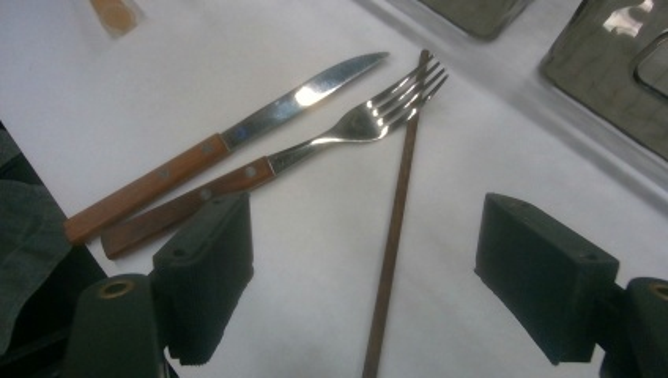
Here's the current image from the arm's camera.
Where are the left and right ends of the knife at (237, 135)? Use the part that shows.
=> (66, 236) and (385, 49)
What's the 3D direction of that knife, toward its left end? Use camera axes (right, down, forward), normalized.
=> (-0.84, 0.53, -0.13)
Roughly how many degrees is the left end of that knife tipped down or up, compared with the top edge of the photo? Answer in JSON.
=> {"direction": "down", "degrees": 30}
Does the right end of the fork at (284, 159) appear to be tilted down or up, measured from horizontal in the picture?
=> up
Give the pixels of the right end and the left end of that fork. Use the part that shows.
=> (450, 82) and (100, 245)
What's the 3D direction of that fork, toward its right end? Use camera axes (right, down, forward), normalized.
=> (0.90, -0.43, 0.10)
